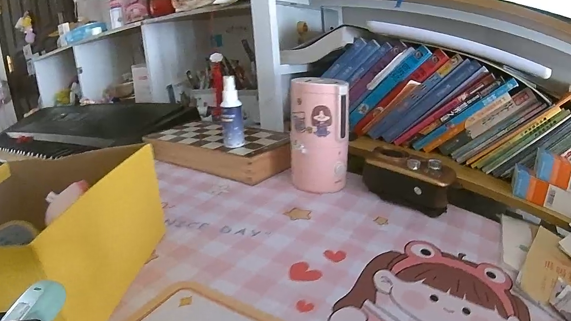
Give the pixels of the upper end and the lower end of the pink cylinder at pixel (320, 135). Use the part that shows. (318, 77) and (319, 193)
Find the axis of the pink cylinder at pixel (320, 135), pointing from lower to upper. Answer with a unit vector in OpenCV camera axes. x=-0.03, y=-0.95, z=-0.32
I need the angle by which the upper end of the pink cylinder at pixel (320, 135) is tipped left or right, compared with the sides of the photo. left by 1 deg
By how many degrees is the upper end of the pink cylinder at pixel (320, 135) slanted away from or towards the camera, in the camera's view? towards the camera by 15 deg
